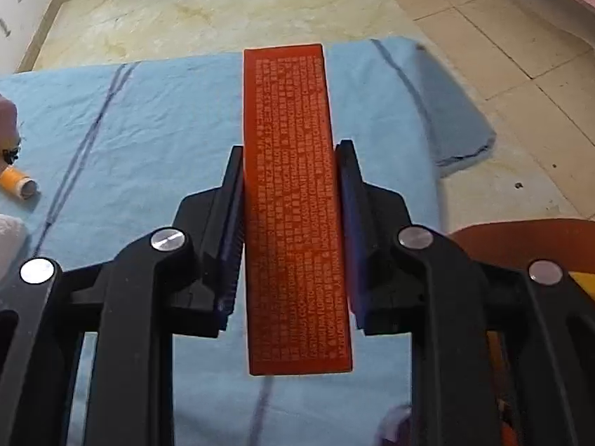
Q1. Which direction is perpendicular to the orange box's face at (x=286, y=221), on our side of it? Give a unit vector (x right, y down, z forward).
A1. [-0.10, -0.22, -0.97]

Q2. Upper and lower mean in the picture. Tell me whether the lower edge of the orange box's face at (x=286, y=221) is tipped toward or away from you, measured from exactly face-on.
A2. Toward

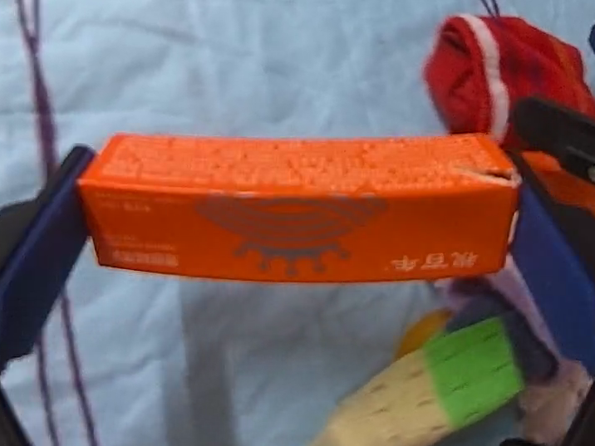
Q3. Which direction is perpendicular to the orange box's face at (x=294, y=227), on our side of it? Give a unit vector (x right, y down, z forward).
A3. [-0.03, 0.55, -0.83]

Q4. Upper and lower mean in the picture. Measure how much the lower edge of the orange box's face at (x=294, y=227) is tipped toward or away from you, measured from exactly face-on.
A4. 34 deg away

